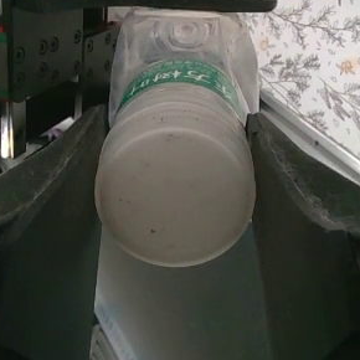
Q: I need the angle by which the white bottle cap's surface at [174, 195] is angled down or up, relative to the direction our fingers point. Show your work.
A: Normal (right, down, forward): (-0.01, 0.39, -0.92)
Fingers: (0.01, -0.89, 0.45)
Result: 40 degrees up
